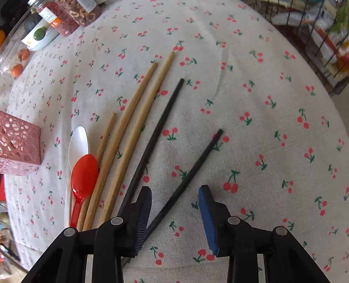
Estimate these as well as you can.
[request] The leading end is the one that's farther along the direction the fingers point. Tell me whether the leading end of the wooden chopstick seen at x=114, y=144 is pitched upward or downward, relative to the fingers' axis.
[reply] up
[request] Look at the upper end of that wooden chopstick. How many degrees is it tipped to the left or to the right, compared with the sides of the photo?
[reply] 23° right
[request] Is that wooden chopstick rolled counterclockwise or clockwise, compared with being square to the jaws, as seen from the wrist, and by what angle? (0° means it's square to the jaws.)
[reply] 23° CW
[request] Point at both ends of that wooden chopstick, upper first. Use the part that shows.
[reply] x=155, y=61 and x=85, y=231
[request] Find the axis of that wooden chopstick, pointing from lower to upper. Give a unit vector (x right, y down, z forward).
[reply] [0.37, -0.92, 0.15]
